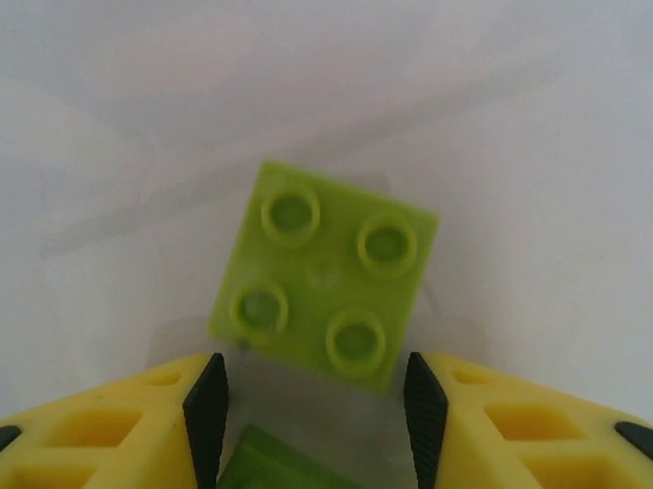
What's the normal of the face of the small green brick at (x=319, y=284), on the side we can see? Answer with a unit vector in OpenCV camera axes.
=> x=-0.02, y=0.03, z=-1.00
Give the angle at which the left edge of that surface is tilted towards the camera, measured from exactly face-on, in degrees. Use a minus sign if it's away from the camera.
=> -2
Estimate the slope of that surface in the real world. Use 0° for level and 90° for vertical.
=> 2 degrees
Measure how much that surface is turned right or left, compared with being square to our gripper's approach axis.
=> 2 degrees left
